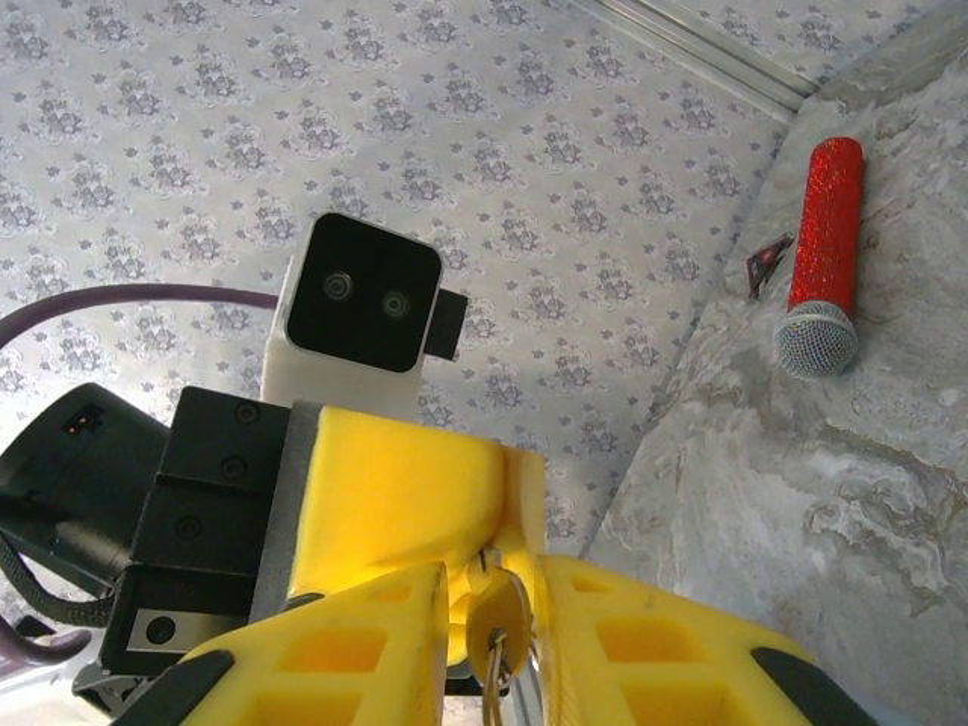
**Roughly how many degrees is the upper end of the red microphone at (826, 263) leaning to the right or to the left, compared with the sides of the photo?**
Right by 7°.

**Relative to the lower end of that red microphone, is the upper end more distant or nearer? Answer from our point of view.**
More distant.

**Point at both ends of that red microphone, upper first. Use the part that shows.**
(841, 138) and (811, 379)

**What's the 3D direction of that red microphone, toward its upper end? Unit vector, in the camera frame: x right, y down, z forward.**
x=0.38, y=-0.78, z=0.49

